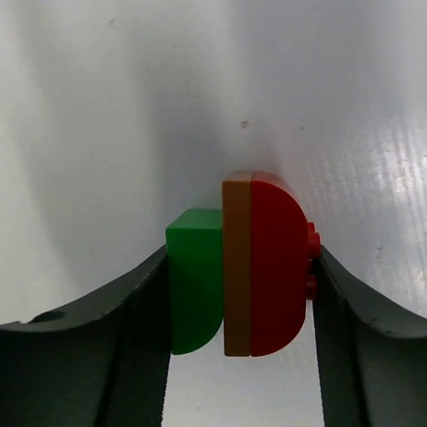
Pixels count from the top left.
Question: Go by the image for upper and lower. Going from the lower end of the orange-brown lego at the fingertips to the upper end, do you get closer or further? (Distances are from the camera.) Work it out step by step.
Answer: Ends: upper <237, 171>; lower <237, 356>
Axis, lower to upper (right, down, forward): x=-0.01, y=-0.98, z=-0.22
Result: closer

